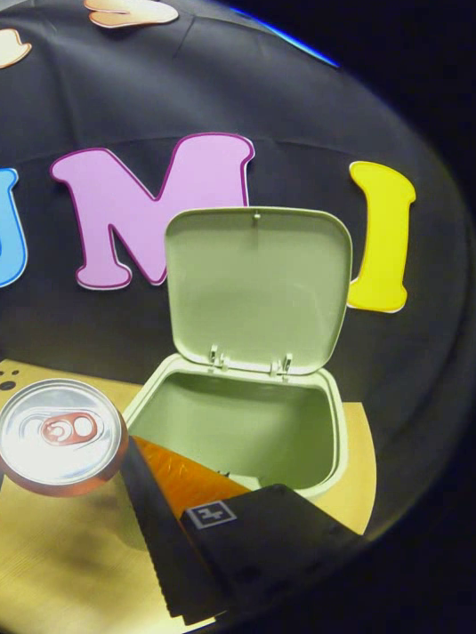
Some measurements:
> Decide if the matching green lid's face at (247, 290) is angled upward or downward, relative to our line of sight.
Downward.
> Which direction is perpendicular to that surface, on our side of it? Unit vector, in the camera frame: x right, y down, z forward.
x=-0.11, y=0.45, z=-0.89
